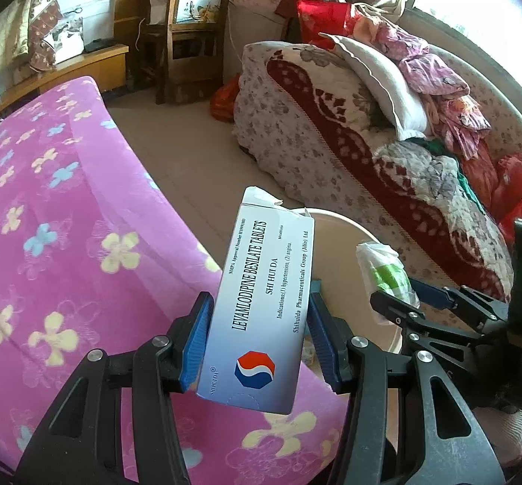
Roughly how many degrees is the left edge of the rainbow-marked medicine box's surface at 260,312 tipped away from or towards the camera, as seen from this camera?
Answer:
5 degrees towards
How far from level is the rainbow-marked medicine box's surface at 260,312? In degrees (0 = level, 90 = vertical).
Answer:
11 degrees
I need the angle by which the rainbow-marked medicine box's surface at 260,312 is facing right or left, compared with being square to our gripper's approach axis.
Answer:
5 degrees right
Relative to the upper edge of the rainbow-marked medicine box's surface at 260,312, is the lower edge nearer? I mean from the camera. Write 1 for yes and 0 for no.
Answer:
1
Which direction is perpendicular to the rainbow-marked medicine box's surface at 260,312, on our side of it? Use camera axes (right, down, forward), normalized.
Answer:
(0.09, -0.45, -0.89)
